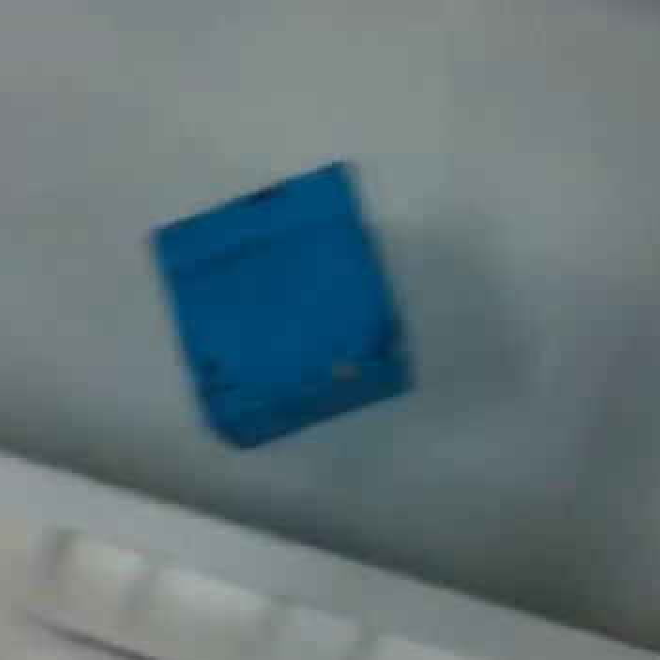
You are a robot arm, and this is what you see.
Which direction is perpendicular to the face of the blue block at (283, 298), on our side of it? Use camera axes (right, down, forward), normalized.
(-0.12, -0.33, -0.94)

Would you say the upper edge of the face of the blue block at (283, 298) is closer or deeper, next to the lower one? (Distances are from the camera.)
Deeper.

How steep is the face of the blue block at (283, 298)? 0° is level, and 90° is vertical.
5 degrees.

